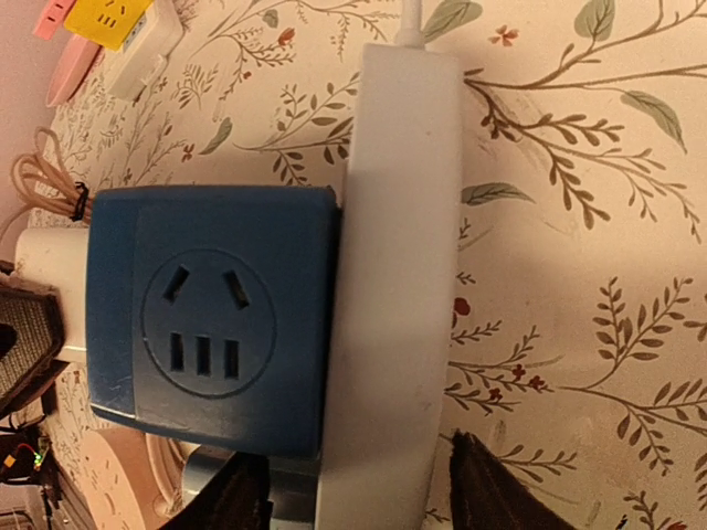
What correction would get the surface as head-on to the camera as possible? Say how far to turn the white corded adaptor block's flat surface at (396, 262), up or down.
Turn it 8 degrees down.

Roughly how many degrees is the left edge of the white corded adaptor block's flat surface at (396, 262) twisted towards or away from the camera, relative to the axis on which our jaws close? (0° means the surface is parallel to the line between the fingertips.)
3 degrees towards.

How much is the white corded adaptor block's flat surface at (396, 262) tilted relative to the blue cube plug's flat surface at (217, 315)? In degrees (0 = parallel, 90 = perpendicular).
6 degrees.

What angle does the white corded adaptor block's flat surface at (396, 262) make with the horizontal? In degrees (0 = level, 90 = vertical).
33 degrees.

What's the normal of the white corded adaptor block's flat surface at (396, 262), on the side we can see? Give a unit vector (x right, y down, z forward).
[0.05, -0.12, -0.99]

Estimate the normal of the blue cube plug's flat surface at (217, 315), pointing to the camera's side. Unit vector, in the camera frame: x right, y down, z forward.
[-0.04, -0.05, -1.00]

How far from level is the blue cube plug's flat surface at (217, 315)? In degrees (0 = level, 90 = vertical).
28 degrees.

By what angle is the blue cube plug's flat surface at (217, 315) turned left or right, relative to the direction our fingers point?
2 degrees left.

